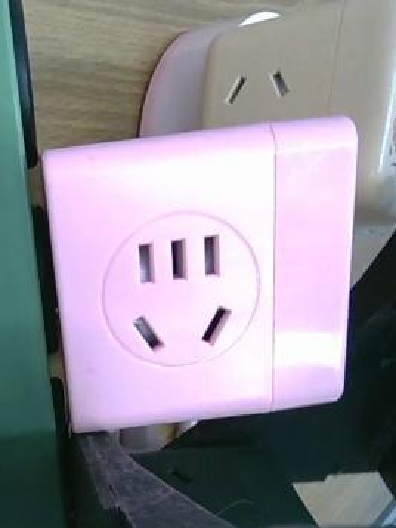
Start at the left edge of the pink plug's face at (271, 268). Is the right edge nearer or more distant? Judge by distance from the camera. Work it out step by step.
Normal (right, down, forward): [0.28, 0.17, -0.94]
Result: More distant.

